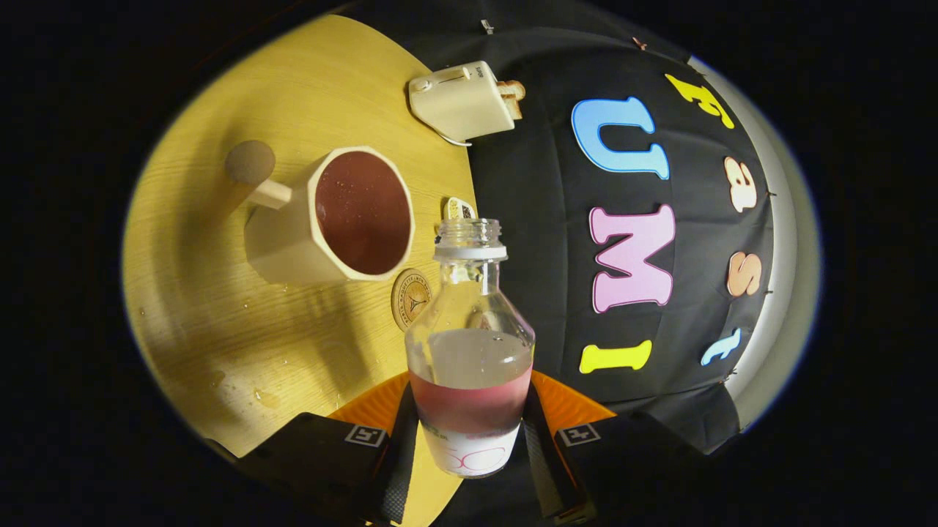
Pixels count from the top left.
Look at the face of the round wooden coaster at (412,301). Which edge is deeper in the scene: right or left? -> the right edge
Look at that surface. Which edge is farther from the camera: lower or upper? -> the upper edge
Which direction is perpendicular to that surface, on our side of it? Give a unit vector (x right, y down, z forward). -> x=0.87, y=-0.20, z=-0.45
